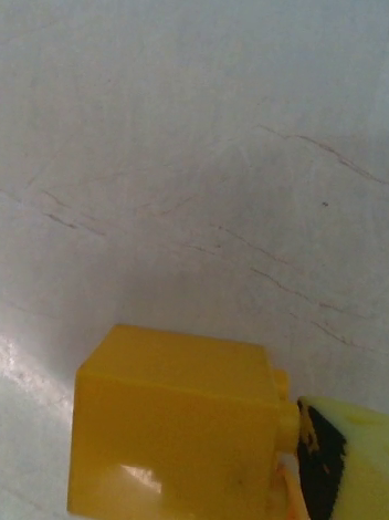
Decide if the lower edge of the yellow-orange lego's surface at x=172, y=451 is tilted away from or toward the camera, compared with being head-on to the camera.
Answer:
Away from the camera
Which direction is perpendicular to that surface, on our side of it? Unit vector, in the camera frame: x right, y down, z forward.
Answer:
x=-0.04, y=0.08, z=-1.00
